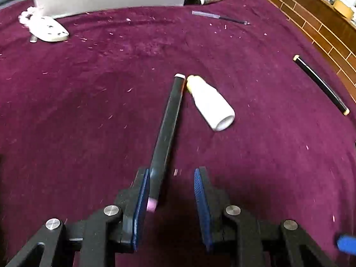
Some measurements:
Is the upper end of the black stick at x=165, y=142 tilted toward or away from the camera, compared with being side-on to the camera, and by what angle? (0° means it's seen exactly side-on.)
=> 31° away
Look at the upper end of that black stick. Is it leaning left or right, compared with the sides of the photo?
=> right
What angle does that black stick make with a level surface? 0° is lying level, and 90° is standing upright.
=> 1°
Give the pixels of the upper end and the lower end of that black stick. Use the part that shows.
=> x=181, y=74 and x=148, y=211
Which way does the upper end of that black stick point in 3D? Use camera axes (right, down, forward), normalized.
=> x=0.17, y=-0.84, z=0.51
